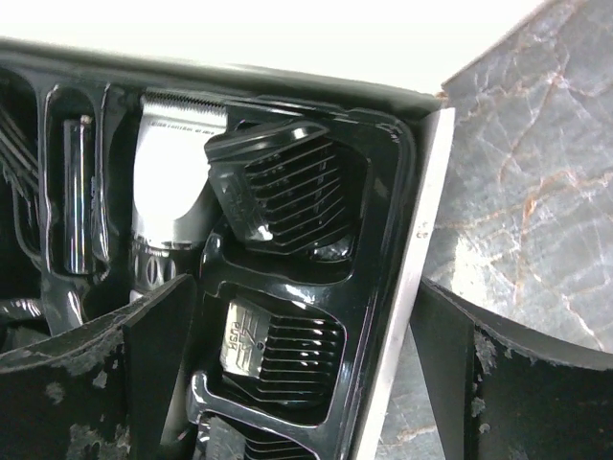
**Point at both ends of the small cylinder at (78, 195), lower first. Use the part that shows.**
(77, 274) and (80, 114)

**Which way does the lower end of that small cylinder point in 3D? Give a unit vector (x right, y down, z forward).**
[-0.12, 0.98, 0.16]

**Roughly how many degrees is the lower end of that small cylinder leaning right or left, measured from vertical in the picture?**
Left by 1 degree.

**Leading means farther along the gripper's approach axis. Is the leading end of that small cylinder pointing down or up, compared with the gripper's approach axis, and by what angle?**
Up by 50 degrees.

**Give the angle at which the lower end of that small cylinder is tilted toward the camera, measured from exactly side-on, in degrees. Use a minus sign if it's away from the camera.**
-7

